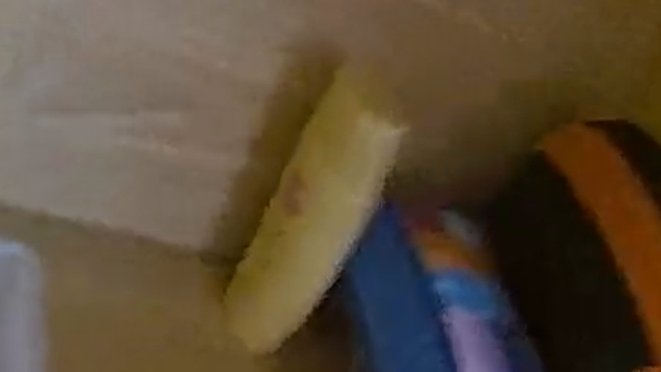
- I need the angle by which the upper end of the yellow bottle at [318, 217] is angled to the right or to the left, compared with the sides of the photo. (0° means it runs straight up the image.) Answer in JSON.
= {"direction": "right", "degrees": 29}
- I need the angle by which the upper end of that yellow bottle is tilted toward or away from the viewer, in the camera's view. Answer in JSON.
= {"direction": "toward", "degrees": 29}
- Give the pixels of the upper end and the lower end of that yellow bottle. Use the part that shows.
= [383, 85] and [242, 344]
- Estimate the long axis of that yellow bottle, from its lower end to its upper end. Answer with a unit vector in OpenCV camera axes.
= [0.46, -0.77, -0.45]
